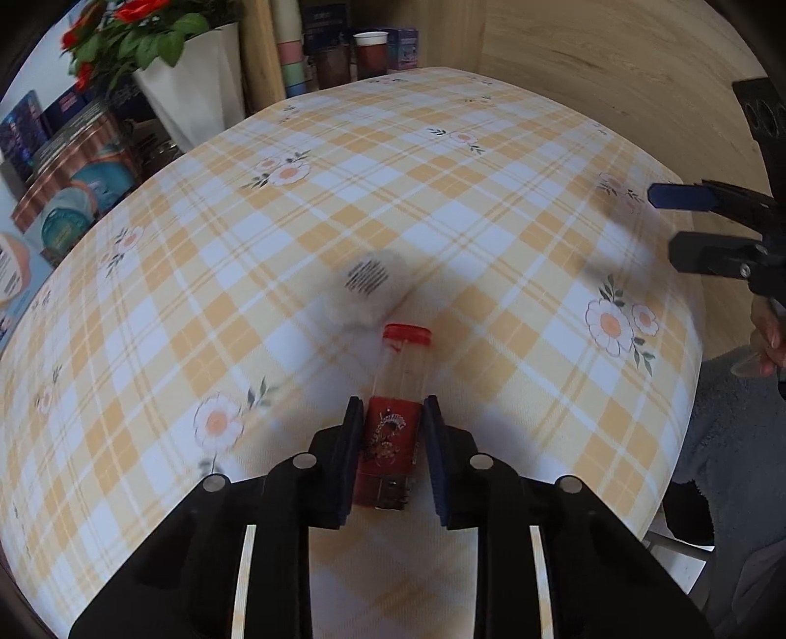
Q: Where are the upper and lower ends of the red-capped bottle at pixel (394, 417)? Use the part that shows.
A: (408, 324) and (378, 508)
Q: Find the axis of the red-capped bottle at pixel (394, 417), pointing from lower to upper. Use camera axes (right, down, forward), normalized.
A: (0.15, -0.82, 0.55)
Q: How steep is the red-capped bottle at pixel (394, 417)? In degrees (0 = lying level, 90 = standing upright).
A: 3°
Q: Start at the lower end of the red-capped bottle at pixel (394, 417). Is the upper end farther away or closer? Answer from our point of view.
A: farther away
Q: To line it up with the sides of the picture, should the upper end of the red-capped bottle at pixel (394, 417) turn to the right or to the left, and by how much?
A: turn it left by 9°
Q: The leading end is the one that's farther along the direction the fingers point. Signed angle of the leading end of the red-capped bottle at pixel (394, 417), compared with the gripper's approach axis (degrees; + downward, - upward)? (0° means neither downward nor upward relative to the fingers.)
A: -43
